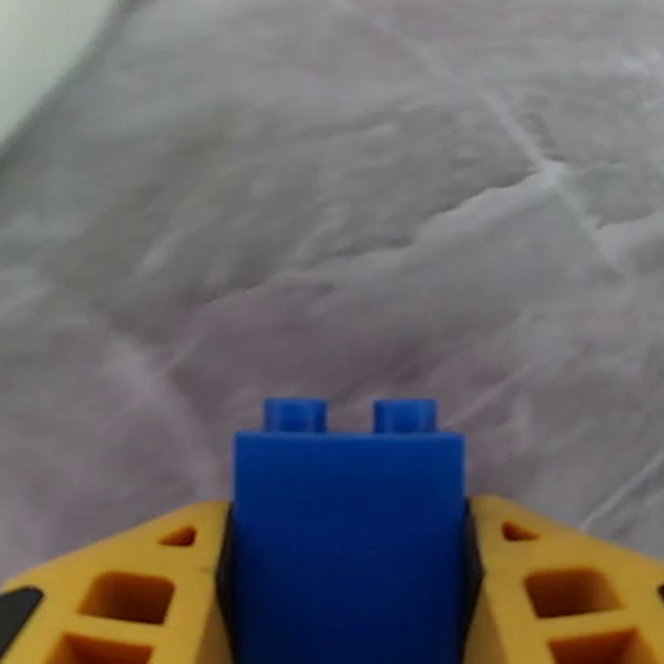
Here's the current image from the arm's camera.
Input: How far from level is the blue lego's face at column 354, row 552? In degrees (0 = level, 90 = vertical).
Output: 5 deg.
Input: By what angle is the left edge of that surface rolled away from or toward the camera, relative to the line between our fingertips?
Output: 1 deg away from the camera.
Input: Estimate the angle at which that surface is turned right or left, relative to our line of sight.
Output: 1 deg left.
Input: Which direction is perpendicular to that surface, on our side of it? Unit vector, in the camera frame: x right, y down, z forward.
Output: (-0.05, -0.16, -0.99)
